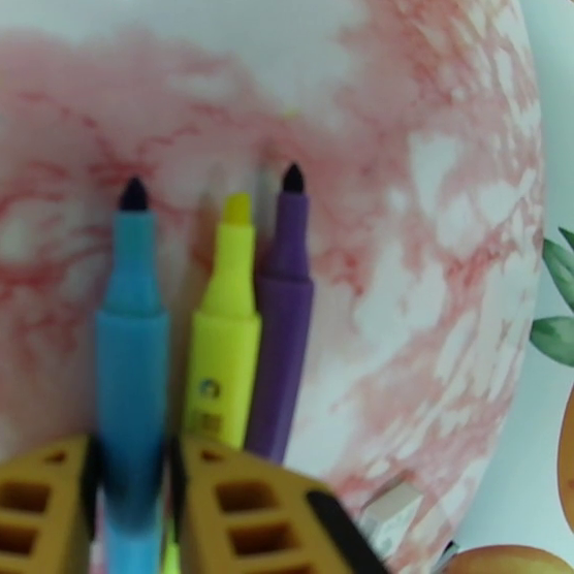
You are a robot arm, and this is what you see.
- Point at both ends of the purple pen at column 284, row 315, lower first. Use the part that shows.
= column 263, row 462 and column 291, row 164
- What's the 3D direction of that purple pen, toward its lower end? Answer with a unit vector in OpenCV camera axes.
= (-0.07, 0.99, 0.09)
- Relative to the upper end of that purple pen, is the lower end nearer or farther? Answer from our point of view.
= Farther.
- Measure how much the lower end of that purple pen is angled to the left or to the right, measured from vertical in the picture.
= 5 degrees left.
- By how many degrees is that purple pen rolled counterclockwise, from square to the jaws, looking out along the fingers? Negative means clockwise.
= -4
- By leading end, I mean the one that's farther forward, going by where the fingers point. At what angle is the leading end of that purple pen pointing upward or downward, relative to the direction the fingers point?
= 63 degrees up.
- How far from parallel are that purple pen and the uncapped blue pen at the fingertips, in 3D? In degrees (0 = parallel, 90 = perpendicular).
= 4 degrees.
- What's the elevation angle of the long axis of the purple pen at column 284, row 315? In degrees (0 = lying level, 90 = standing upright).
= 6 degrees.
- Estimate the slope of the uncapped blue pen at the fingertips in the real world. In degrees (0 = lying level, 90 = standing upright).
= 4 degrees.
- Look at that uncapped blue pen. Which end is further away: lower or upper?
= Lower.
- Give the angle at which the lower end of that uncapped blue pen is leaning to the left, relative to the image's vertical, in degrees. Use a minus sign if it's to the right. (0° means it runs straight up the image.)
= 0
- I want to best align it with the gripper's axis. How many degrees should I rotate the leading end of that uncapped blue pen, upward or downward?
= Turn it 67 degrees down.
